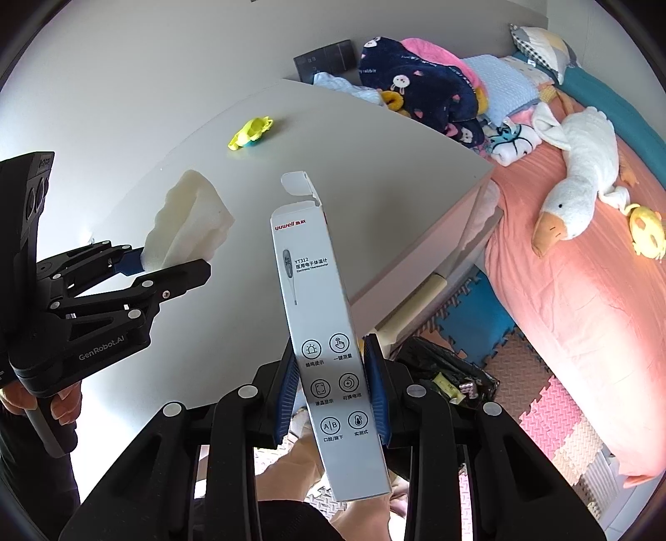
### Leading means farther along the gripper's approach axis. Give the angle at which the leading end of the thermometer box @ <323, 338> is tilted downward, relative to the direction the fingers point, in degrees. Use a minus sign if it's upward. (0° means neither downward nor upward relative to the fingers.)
-59

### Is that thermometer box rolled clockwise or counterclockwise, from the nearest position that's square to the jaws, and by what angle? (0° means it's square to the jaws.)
CCW by 15°.

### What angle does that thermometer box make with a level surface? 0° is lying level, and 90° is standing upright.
9°.

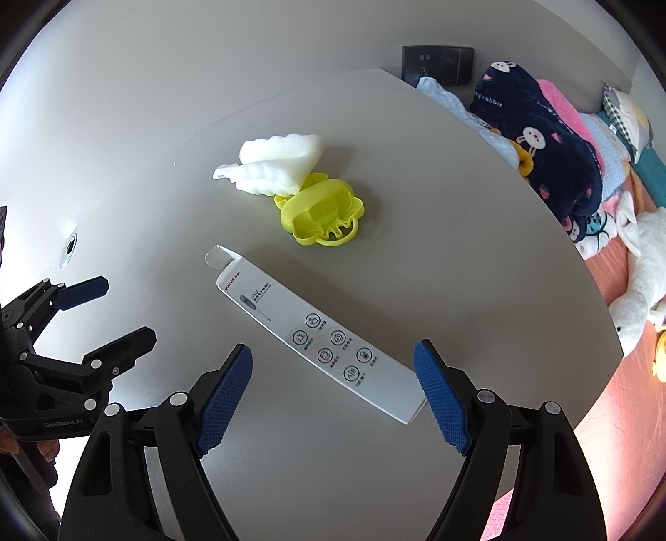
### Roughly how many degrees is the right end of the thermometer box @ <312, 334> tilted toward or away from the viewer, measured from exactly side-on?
Toward by 18°.

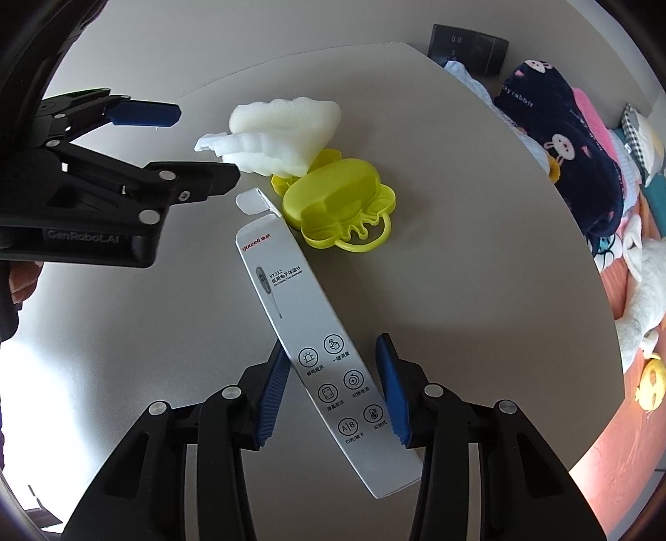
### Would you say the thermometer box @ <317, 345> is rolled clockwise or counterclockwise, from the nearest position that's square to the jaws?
CCW.

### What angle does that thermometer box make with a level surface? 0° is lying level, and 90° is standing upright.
0°.

